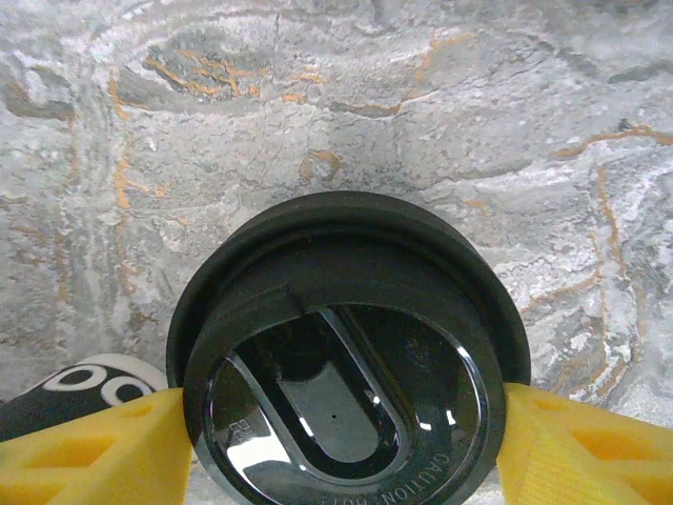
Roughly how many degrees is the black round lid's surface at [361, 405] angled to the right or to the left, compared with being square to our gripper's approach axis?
4° left
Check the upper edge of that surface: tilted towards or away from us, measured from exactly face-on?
Towards
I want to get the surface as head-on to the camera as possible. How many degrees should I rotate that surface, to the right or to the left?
Turn it 2° right
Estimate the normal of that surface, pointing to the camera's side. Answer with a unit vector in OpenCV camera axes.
[-0.07, 0.35, -0.94]
